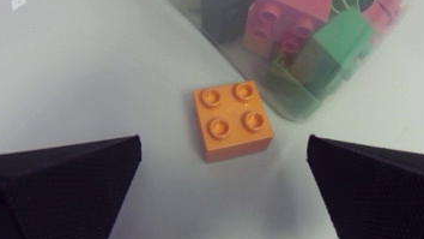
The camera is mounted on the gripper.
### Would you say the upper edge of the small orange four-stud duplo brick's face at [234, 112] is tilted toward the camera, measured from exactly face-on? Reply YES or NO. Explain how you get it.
Normal (right, down, forward): [0.01, -0.40, -0.92]
Result: NO

